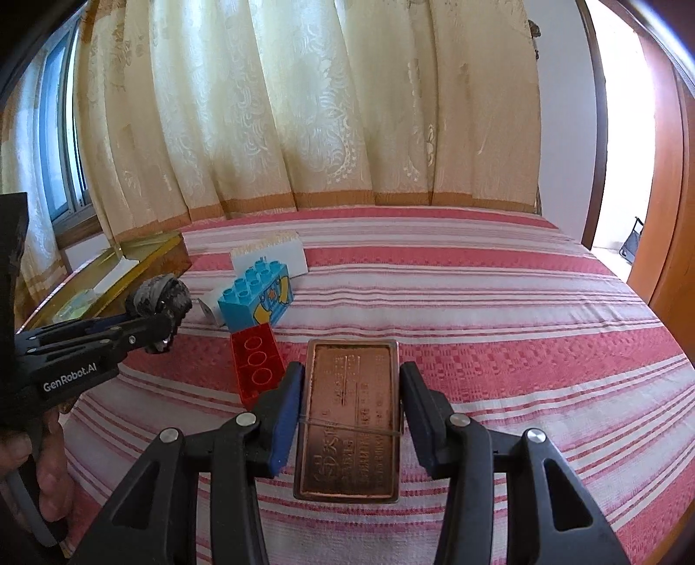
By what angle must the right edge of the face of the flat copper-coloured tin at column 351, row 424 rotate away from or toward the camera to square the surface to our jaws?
turn it away from the camera by 4 deg

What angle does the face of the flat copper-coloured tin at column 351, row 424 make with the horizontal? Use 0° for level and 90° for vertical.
14 deg

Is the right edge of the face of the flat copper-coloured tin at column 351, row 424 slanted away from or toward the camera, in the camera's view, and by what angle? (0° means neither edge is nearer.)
toward by 3 deg

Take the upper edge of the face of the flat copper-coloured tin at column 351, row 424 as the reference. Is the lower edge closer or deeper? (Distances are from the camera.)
closer

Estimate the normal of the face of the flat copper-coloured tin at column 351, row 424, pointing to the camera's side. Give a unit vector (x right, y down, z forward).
x=-0.07, y=-0.69, z=-0.72

